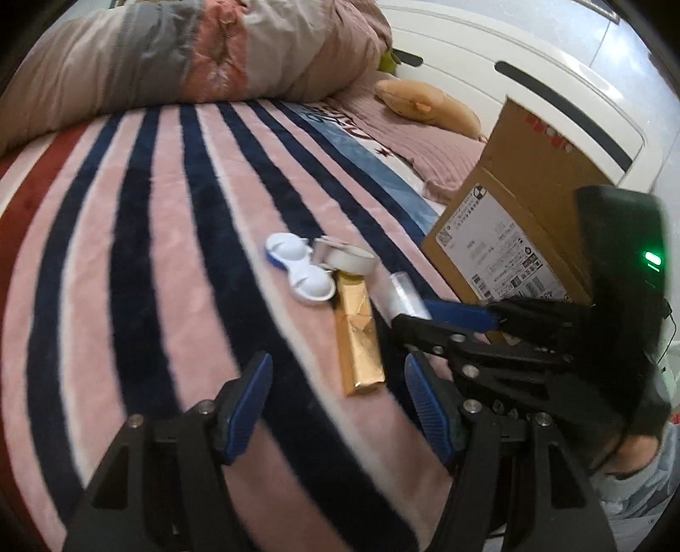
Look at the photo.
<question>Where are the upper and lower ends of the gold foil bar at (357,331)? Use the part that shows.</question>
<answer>(347,270) and (365,393)</answer>
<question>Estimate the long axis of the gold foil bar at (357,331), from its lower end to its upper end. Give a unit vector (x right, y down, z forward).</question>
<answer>x=-0.10, y=-0.77, z=0.63</answer>
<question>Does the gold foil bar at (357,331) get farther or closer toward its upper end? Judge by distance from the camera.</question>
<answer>farther</answer>
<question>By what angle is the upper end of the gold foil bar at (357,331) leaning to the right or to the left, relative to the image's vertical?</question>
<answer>left by 8 degrees</answer>
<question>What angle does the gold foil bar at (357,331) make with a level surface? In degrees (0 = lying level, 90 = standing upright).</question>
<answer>2 degrees</answer>
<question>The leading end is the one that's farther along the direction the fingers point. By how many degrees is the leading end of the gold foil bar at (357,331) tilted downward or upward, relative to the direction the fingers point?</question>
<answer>up by 38 degrees</answer>
